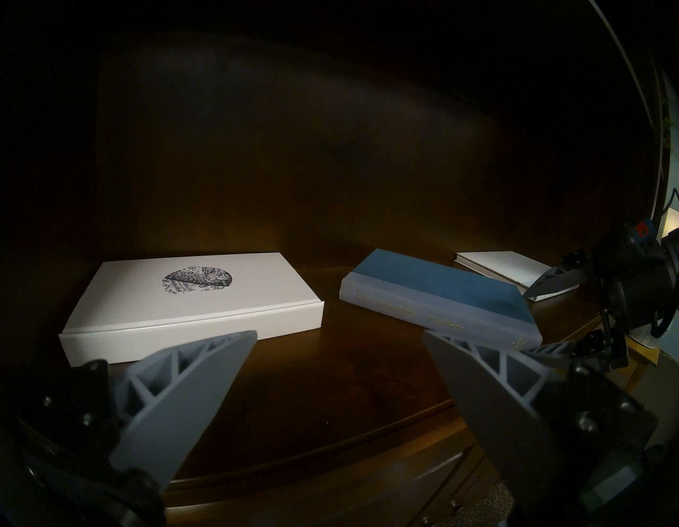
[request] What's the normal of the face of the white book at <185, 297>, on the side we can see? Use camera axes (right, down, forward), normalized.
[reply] x=0.14, y=-0.92, z=-0.36
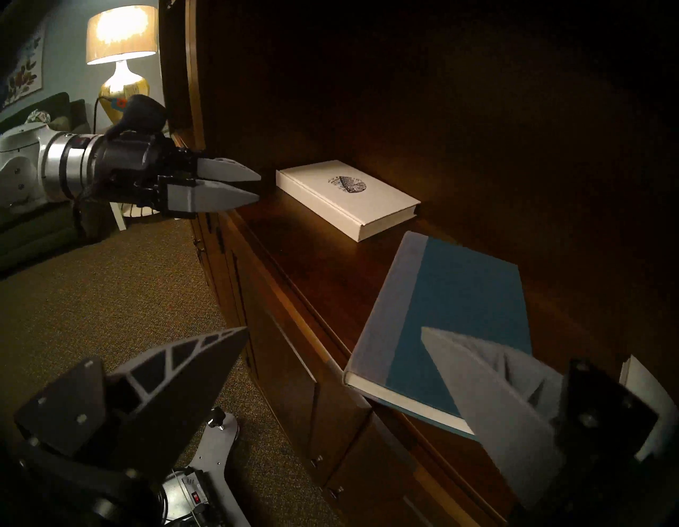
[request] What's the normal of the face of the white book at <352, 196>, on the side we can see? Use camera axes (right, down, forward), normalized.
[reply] x=0.11, y=-0.76, z=-0.65
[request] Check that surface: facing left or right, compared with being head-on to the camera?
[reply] Right
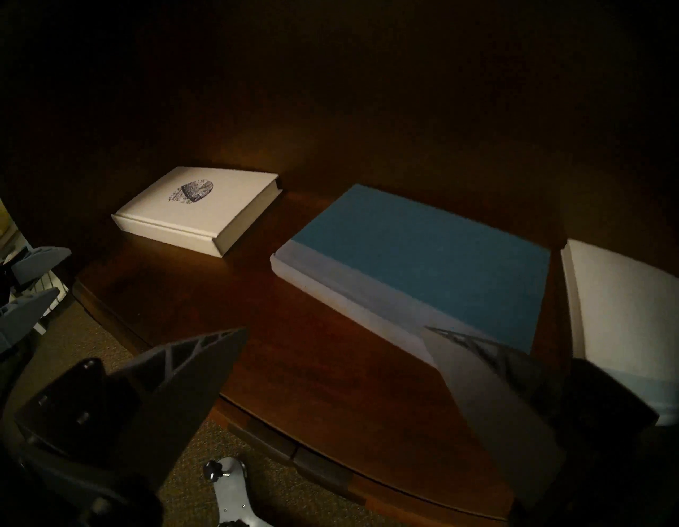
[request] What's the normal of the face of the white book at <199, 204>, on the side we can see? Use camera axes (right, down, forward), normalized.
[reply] x=-0.07, y=-0.68, z=-0.73
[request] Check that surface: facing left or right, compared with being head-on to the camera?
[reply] Left
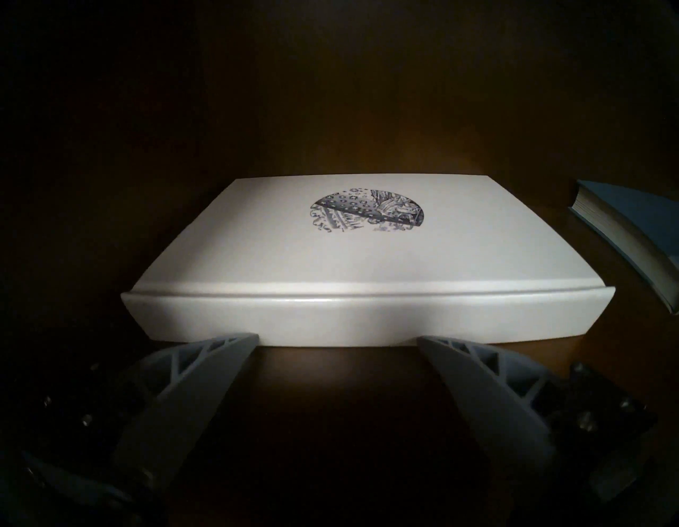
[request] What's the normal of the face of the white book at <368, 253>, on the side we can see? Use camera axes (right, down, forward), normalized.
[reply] x=-0.03, y=-0.79, z=-0.61
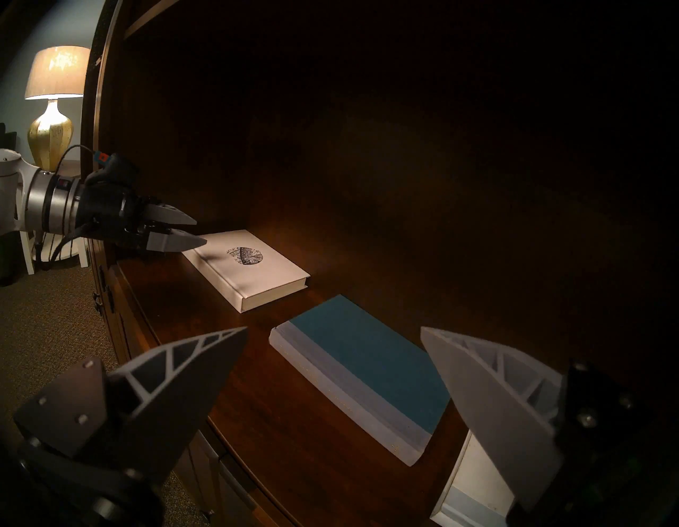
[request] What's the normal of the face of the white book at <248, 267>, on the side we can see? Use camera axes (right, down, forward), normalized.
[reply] x=0.26, y=-0.86, z=-0.44
